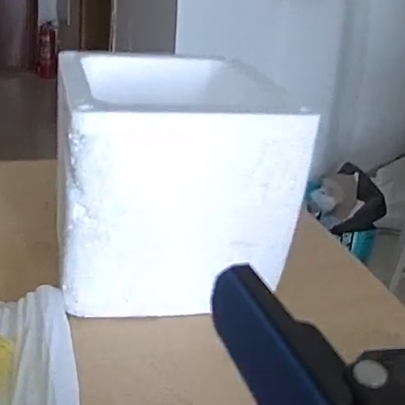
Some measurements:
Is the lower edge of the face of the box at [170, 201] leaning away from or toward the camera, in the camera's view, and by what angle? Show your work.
Normal (right, down, forward): x=0.28, y=0.48, z=-0.83
Result: 29° away from the camera
